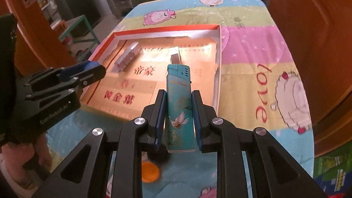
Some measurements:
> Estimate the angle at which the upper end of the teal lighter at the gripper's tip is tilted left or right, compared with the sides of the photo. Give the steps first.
Ends: upper (178, 64); lower (180, 152)
Result: left by 1°
